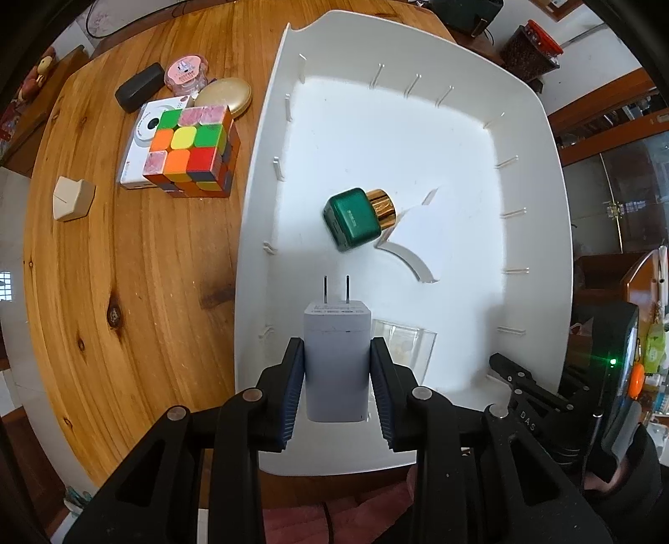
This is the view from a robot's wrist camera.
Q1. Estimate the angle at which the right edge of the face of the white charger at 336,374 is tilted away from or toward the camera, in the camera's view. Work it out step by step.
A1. Normal (right, down, forward): [-0.03, 0.03, -1.00]
Result: 2° toward

